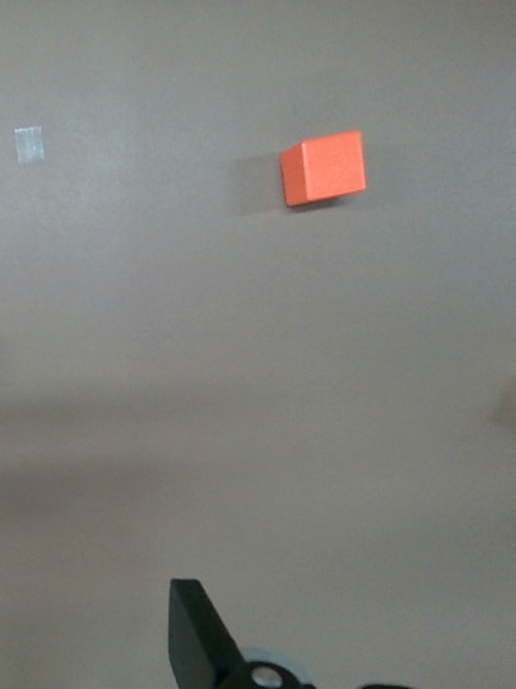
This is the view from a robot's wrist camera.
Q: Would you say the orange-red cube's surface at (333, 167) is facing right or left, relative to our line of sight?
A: right
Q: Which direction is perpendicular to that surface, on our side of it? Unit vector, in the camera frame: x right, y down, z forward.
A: x=0.28, y=0.18, z=-0.94
